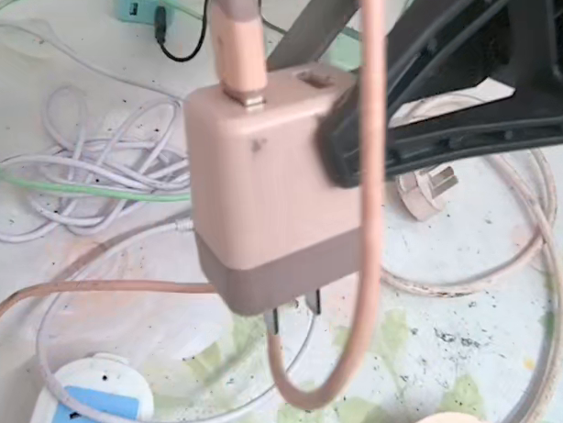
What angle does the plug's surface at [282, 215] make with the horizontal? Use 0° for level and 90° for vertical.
53°

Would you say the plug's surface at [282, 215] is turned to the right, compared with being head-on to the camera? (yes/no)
yes

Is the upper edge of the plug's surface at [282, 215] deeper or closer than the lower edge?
closer

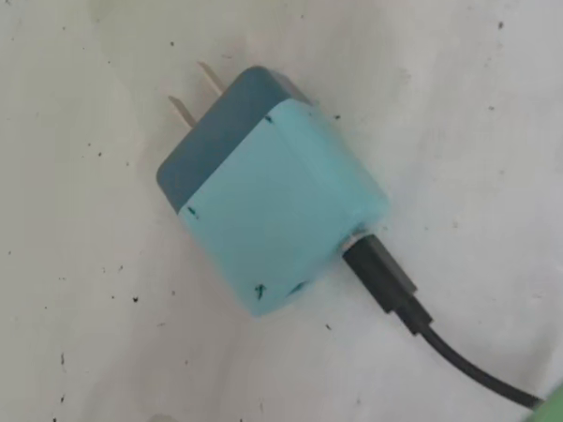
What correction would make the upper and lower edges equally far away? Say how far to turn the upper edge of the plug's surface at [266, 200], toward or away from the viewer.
turn it away from the viewer by 2°

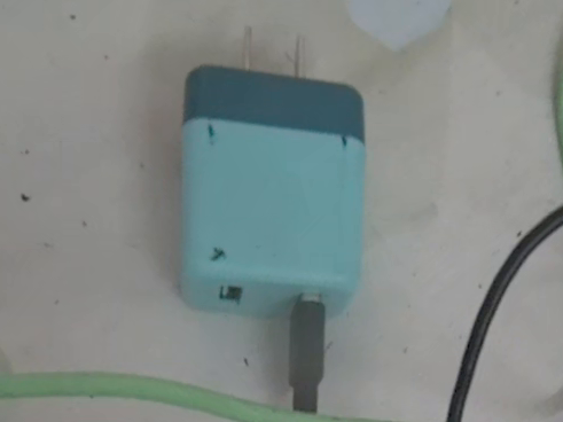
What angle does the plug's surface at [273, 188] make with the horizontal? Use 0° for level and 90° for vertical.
4°

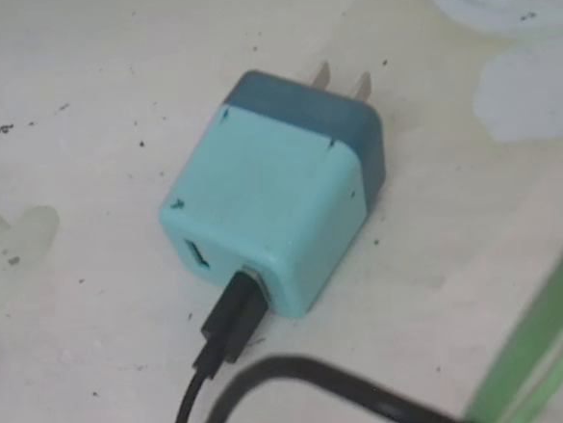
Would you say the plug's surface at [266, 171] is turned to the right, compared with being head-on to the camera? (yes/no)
no

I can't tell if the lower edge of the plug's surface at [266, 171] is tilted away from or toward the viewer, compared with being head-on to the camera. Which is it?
toward

